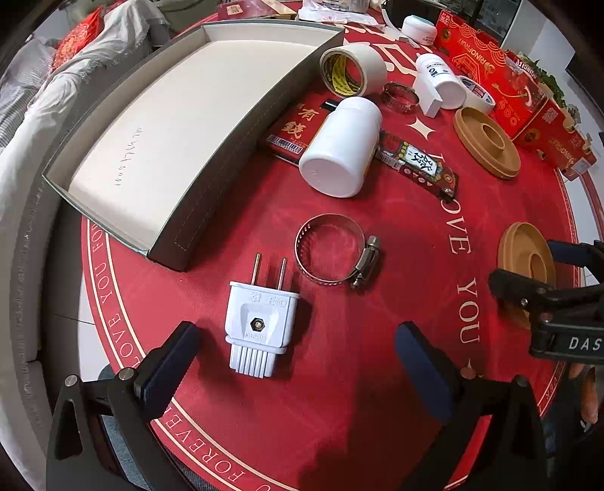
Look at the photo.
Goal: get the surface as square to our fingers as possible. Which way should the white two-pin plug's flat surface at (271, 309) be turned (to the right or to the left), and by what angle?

Turn it 2° right

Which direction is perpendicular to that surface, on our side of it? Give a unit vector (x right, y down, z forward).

(0.00, -0.28, -0.96)

